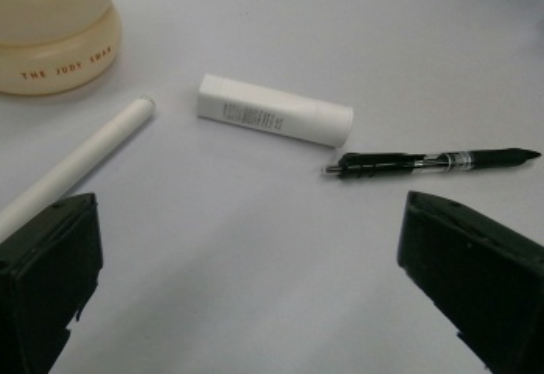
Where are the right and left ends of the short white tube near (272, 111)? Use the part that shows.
(350, 130) and (198, 94)
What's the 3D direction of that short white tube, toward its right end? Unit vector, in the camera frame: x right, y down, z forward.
[0.96, 0.25, 0.08]
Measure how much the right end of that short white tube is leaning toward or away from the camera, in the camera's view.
away by 2°
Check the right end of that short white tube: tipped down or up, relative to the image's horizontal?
down
